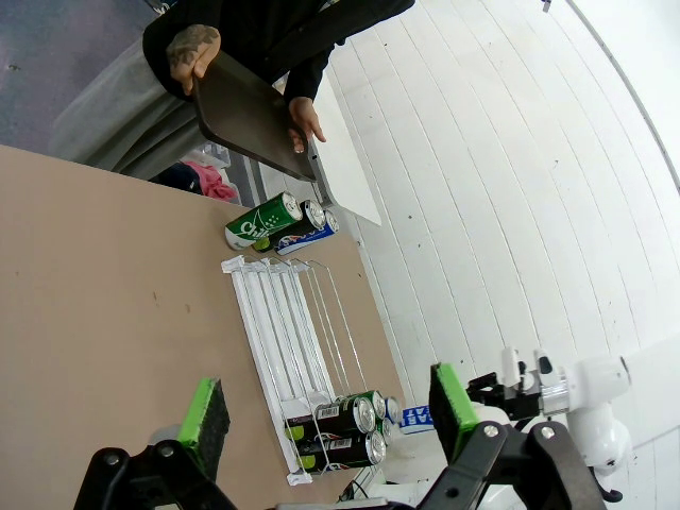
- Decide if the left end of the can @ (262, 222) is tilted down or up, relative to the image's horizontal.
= down
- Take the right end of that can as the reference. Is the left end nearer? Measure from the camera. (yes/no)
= no
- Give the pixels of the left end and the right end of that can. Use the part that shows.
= (227, 242) and (297, 203)
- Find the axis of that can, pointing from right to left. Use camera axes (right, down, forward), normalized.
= (-0.85, 0.39, 0.35)
